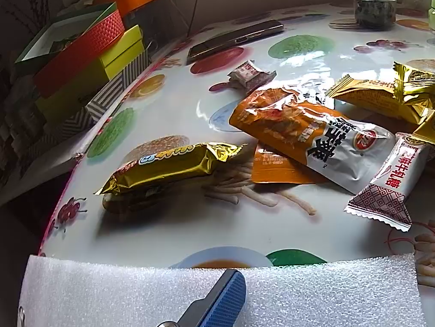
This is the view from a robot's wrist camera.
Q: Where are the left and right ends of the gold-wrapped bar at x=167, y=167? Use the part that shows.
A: x=94, y=189 and x=244, y=149
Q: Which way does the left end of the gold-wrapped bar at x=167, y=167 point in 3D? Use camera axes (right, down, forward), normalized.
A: [-0.90, 0.17, 0.39]
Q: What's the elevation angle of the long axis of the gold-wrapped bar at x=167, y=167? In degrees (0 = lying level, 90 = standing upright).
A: 0°
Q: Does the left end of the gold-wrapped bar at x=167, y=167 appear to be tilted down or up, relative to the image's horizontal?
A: down
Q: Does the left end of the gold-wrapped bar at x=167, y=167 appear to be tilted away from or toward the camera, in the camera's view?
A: away from the camera
